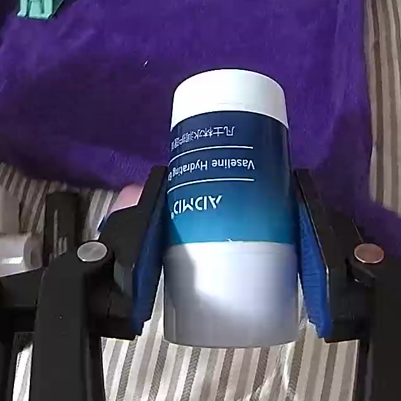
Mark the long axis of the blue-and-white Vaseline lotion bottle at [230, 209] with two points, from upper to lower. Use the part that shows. [227, 69] and [233, 347]
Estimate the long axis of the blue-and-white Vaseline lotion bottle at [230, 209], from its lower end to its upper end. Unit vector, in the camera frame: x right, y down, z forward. [0.01, -0.98, 0.18]
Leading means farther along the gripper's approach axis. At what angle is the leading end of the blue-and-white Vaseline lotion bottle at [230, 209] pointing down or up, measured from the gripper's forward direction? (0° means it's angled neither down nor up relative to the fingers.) 47 deg up
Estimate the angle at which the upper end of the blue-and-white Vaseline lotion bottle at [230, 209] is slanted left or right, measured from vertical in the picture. 1 deg left
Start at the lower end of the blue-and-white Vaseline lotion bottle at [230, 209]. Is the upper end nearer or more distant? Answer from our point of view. More distant
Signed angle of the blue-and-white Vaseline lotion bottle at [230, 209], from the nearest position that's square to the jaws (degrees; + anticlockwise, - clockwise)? 2
